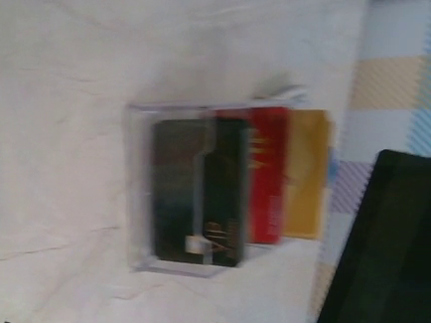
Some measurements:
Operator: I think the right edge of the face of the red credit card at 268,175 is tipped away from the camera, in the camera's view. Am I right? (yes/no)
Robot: yes
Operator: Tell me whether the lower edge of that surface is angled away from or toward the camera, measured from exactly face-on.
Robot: away
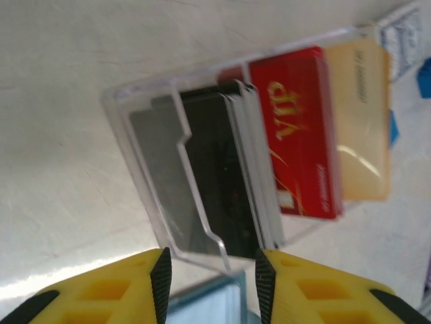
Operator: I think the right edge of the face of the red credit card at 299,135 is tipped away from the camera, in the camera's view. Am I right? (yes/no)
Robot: no
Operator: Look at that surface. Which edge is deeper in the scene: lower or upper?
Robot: lower
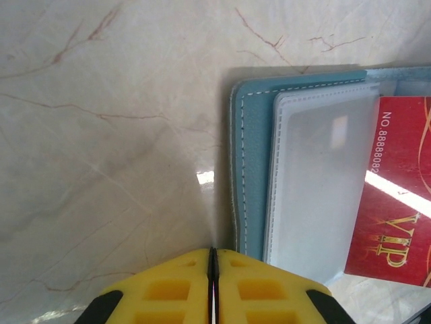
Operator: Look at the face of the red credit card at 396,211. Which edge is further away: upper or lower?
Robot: lower
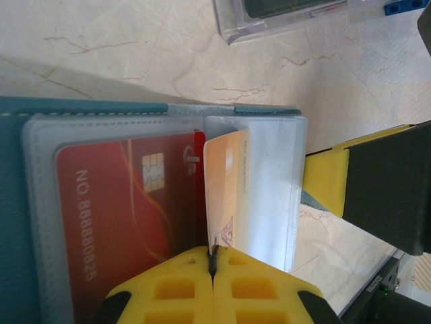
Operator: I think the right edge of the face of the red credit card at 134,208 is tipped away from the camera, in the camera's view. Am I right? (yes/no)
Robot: yes
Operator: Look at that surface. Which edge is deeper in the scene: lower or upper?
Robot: lower
